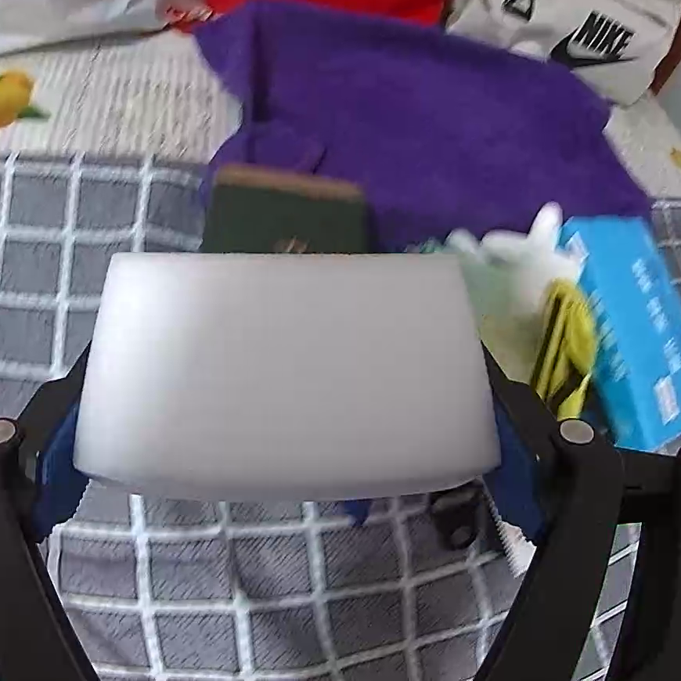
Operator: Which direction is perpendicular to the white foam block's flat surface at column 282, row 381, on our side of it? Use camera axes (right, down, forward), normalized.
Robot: (0.16, -0.37, -0.91)
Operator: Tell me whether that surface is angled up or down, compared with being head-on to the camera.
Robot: up
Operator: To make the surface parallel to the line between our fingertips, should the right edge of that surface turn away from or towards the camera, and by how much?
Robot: turn it towards the camera by 3°
